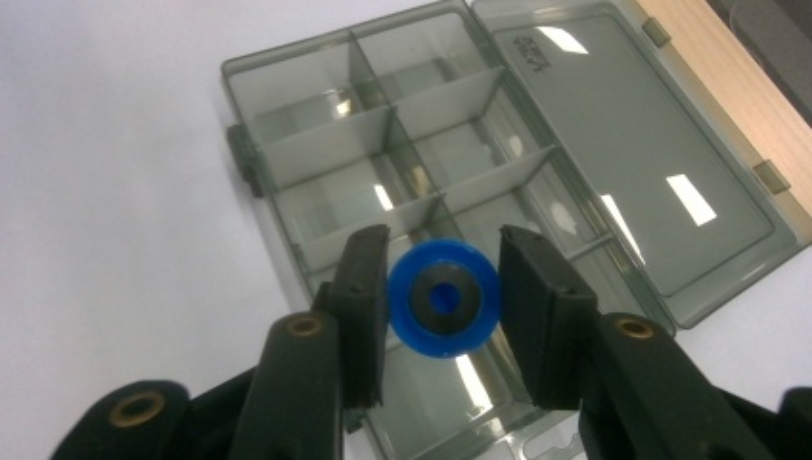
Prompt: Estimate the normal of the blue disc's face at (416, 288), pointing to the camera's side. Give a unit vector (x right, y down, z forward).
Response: x=-0.07, y=-0.05, z=-1.00

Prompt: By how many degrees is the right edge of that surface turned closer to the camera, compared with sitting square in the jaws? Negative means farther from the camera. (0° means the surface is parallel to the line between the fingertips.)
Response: 5

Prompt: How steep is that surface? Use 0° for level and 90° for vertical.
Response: 19°

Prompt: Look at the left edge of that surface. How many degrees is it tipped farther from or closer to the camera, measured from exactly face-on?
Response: farther from the camera by 3°

